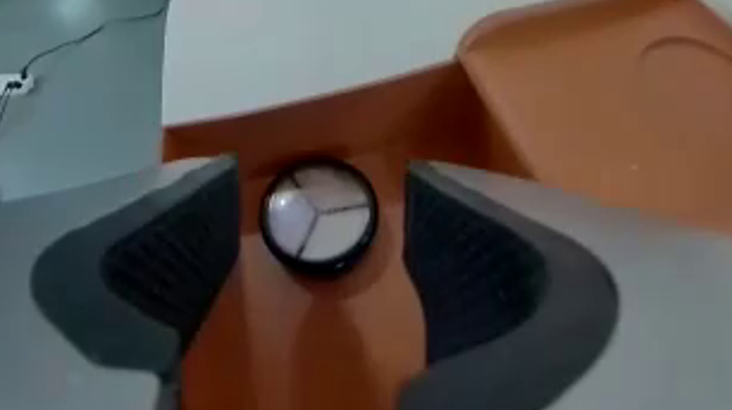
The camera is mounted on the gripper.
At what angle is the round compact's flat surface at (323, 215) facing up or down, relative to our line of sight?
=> Up by 17°
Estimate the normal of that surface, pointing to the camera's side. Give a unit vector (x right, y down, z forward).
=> x=0.01, y=-0.31, z=-0.95
